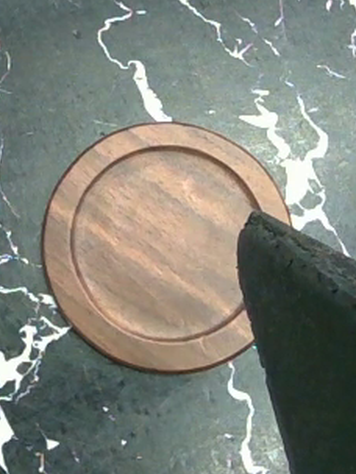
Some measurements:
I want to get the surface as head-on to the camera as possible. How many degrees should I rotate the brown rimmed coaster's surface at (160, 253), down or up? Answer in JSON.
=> {"turn": "down", "degrees": 5}
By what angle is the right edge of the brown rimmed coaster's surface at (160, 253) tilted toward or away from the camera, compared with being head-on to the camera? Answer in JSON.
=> {"direction": "away", "degrees": 6}
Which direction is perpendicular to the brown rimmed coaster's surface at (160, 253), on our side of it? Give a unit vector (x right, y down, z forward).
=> [0.13, -0.12, -0.98]
